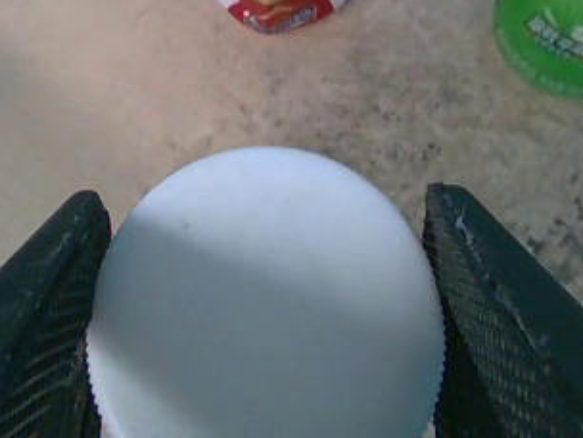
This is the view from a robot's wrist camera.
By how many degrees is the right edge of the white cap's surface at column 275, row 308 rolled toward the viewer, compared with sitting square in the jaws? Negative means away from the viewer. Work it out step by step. Normal (right, down, forward): (0.03, -0.30, -0.95)
Line between the fingertips: (1.00, -0.01, 0.02)
Result: -1
